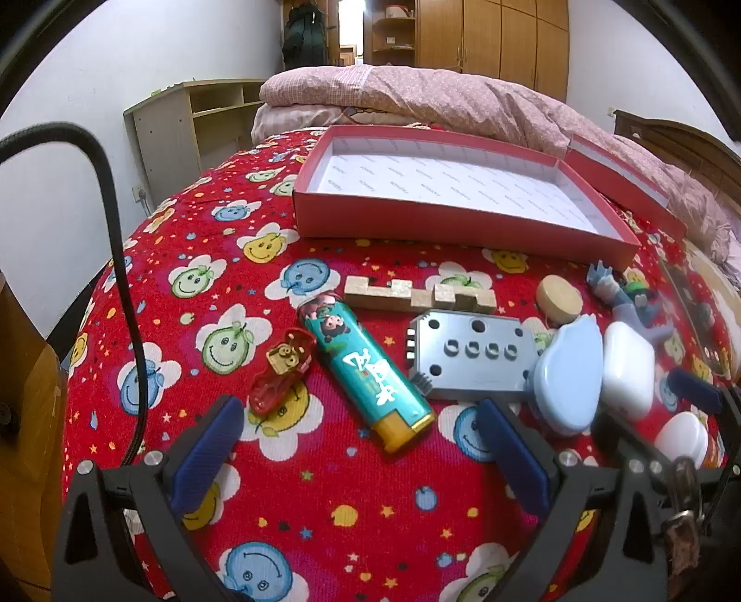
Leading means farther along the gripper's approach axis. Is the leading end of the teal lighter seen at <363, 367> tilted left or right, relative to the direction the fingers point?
left
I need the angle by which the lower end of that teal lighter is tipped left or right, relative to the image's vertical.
35° right
